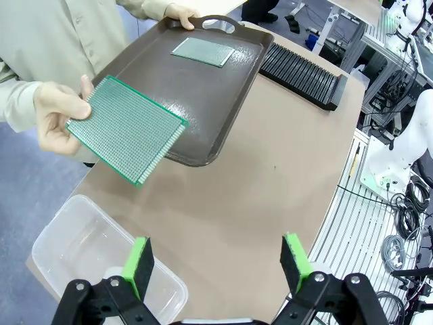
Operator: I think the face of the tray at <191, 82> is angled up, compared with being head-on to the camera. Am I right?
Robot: Yes.
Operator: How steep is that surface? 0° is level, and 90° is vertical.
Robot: 6 deg.
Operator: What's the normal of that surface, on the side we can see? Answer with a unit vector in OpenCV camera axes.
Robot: x=0.01, y=-0.49, z=-0.87
